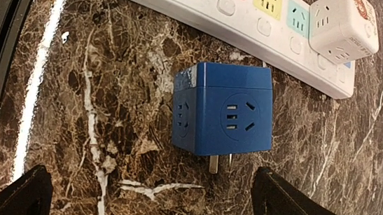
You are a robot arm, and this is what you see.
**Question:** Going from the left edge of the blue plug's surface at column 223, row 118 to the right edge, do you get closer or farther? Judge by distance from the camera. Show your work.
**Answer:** Normal (right, down, forward): x=0.36, y=-0.01, z=-0.93
Result: Farther

